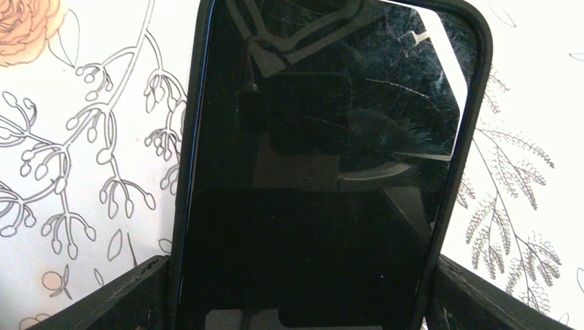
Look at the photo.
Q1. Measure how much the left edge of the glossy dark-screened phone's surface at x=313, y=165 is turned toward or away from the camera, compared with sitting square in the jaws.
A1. toward by 1 degree

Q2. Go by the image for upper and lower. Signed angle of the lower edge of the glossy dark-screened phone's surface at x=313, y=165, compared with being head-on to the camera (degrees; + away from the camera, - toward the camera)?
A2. 8

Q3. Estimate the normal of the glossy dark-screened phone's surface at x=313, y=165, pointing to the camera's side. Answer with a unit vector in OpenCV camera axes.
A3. x=0.00, y=0.13, z=-0.99

